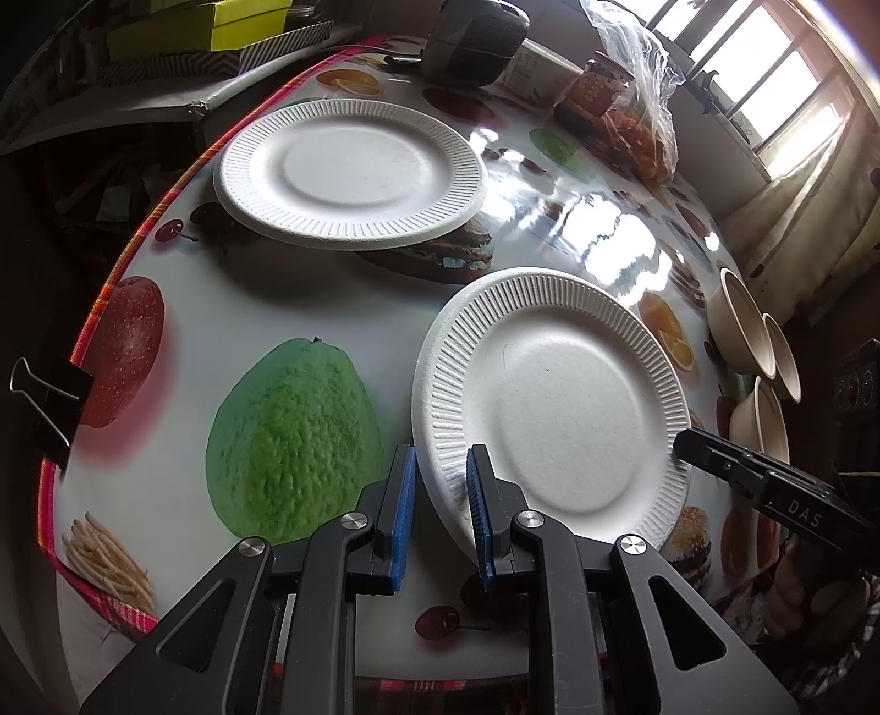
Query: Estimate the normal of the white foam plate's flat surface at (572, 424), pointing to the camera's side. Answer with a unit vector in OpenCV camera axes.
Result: (0.29, -0.40, -0.87)
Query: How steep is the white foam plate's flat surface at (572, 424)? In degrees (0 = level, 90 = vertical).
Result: 2 degrees
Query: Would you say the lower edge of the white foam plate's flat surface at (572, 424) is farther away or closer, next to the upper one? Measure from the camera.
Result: Closer
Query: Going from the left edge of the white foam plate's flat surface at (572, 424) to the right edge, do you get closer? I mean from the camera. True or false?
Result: False
